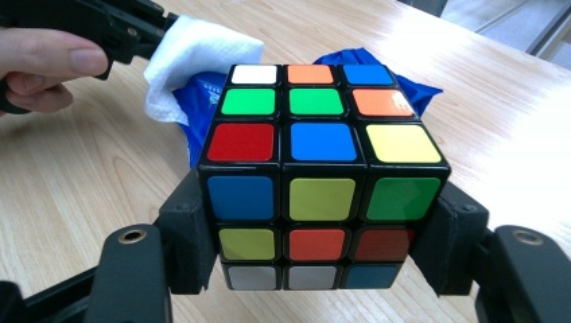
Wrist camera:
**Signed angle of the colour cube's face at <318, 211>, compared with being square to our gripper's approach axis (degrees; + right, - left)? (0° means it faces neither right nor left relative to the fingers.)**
1

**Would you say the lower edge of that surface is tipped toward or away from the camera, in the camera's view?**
Away.

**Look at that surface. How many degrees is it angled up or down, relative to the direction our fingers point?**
Down by 19°.

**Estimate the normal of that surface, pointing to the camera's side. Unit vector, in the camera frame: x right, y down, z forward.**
(0.02, 0.59, -0.81)

